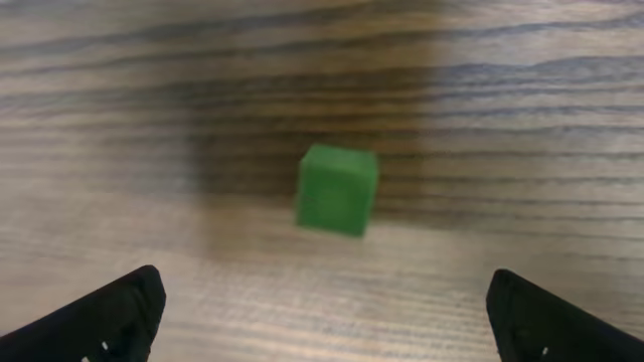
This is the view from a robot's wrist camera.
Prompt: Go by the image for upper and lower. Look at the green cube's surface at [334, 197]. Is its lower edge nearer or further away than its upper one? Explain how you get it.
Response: Normal (right, down, forward): [-0.09, 0.25, -0.96]
Result: Further away

